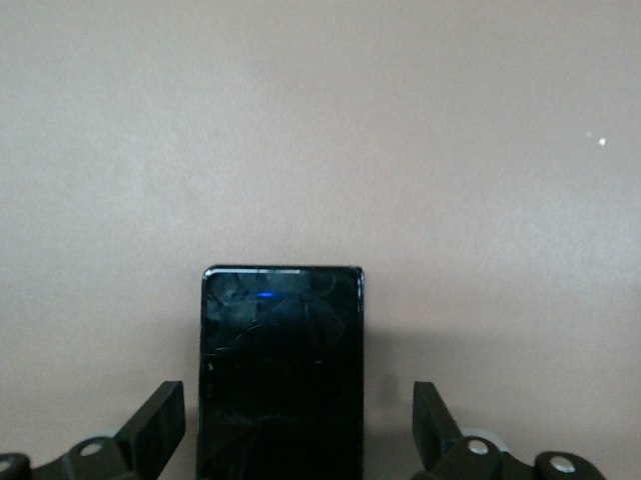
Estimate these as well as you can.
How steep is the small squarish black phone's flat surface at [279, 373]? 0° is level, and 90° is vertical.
2 degrees.
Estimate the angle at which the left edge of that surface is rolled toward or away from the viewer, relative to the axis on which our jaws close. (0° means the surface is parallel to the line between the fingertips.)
6 degrees toward.
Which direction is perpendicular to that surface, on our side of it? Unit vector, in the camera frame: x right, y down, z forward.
(0.09, -0.09, -0.99)
